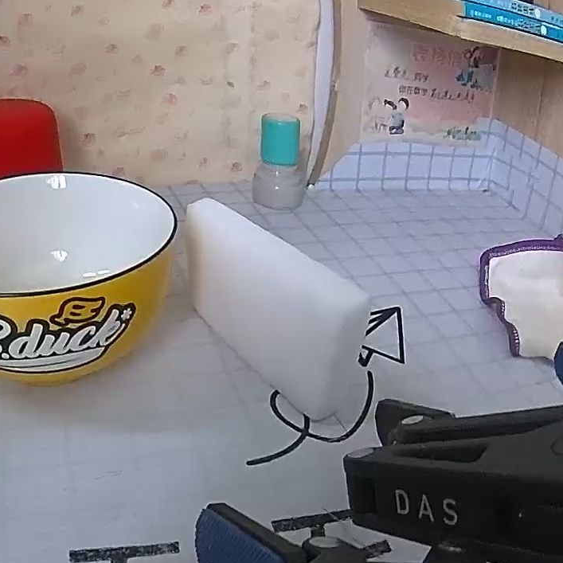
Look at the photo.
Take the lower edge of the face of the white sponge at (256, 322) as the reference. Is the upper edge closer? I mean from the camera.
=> yes
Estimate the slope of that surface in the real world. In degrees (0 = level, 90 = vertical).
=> 89°
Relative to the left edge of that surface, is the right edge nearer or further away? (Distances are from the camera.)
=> nearer
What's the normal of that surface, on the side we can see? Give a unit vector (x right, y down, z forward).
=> [-0.72, 0.27, -0.64]
